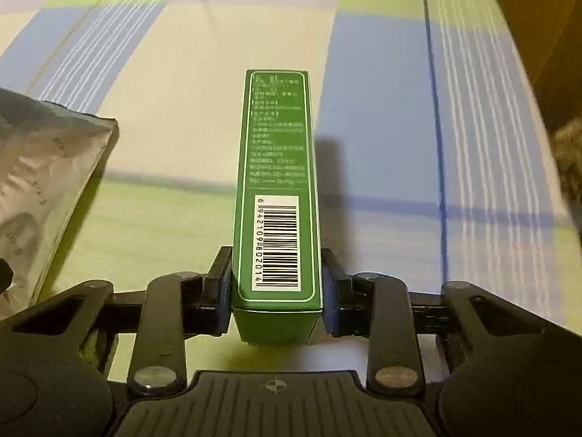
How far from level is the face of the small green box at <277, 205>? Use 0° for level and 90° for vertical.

3 deg

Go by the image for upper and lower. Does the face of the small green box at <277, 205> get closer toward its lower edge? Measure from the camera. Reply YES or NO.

YES

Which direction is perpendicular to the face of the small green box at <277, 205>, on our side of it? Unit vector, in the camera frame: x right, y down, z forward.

[0.02, -0.48, -0.88]

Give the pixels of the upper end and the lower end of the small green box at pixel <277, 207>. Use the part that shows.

<280, 70> and <275, 344>

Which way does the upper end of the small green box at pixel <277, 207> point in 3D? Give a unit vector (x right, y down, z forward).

[0.00, -0.88, 0.48]

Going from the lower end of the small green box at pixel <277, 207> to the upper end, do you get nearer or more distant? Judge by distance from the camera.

more distant

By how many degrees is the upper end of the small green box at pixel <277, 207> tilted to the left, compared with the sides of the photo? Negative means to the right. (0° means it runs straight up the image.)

-1

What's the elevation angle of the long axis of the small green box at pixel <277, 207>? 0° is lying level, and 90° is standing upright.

3 deg

